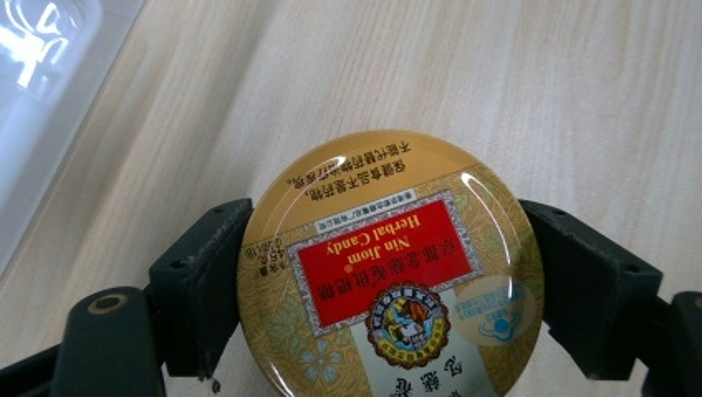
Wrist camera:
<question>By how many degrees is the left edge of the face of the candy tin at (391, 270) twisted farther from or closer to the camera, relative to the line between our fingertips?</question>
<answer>Closer by 1 deg.</answer>
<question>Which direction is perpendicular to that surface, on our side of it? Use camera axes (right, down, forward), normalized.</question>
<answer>(0.01, -0.17, -0.99)</answer>
